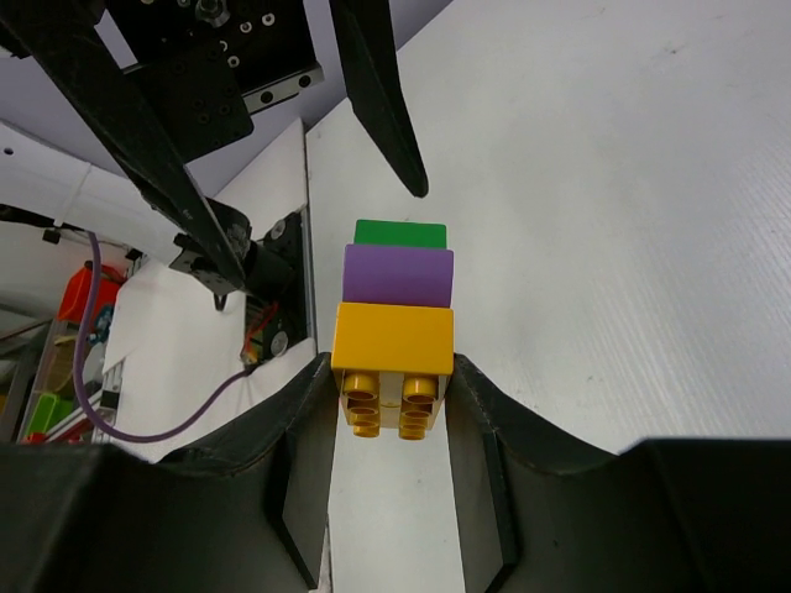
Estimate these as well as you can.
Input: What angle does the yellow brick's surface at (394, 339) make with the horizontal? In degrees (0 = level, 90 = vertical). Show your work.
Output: Normal (right, down, forward): [0.01, -0.42, -0.91]
Up: [-0.64, -0.34, -0.69]
Result: 40°
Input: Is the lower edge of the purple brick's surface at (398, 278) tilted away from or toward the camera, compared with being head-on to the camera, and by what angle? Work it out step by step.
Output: Normal (right, down, forward): [0.01, 0.00, -1.00]
Result: 2° toward the camera
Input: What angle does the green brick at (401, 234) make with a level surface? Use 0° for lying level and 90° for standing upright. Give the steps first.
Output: Ends: left (354, 230); right (447, 237)
Axis, right to left (right, down, forward): [-1.00, -0.07, 0.01]
Up: [-0.64, -0.34, -0.69]
Result: 41°
